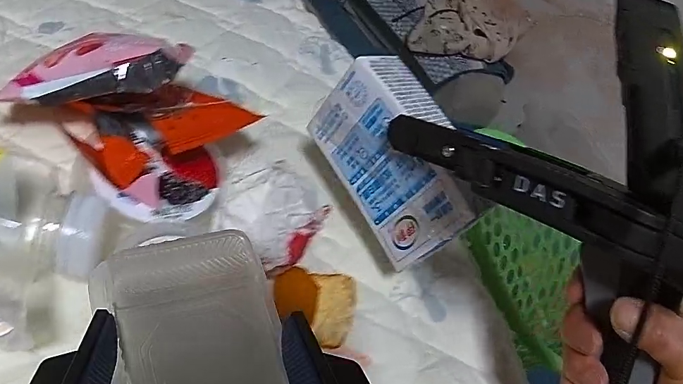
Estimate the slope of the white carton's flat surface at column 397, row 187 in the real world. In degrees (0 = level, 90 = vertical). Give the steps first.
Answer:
Normal (right, down, forward): (-0.60, 0.19, -0.78)
Up: (0.46, -0.60, -0.66)
Result: 83 degrees
